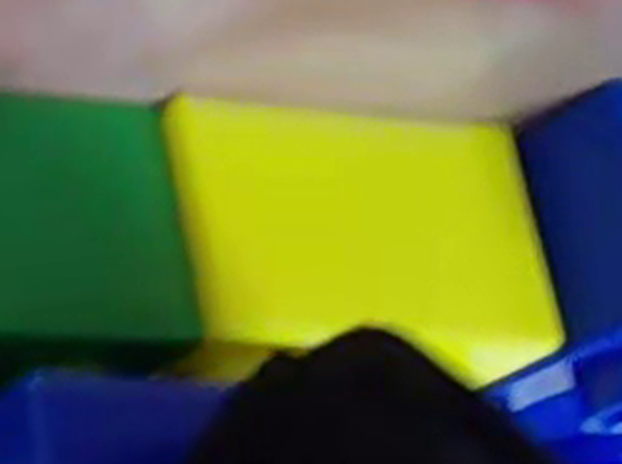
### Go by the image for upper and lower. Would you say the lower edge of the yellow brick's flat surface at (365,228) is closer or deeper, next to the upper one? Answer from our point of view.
Closer.

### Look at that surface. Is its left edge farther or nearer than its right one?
Nearer.

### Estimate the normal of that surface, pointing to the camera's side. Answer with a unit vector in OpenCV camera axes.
x=0.63, y=-0.42, z=-0.66

